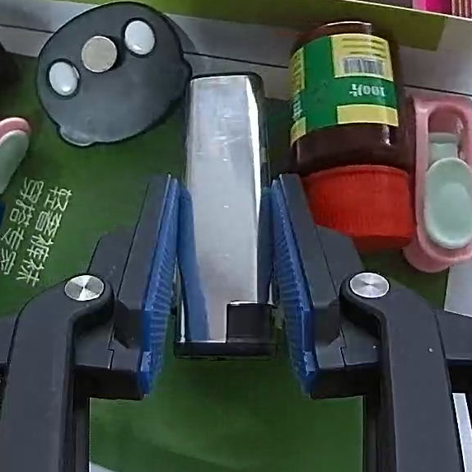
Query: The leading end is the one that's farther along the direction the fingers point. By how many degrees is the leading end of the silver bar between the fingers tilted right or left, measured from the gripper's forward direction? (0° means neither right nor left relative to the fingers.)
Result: 1 degree right
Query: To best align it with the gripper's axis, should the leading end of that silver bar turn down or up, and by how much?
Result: Turn it 36 degrees down
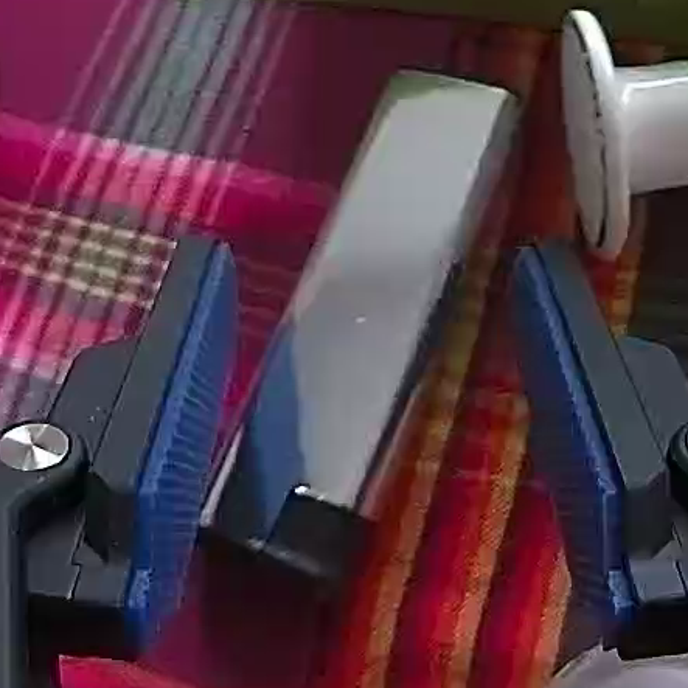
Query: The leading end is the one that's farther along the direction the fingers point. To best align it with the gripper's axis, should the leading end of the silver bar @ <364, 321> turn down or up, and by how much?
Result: Turn it 39 degrees down
